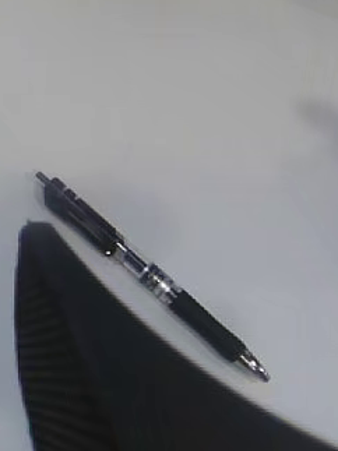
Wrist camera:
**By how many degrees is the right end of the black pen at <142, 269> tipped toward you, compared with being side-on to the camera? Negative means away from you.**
0

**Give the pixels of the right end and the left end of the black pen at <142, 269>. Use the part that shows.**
<269, 380> and <35, 175>

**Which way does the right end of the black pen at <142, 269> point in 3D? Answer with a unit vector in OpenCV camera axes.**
(0.76, 0.65, -0.01)

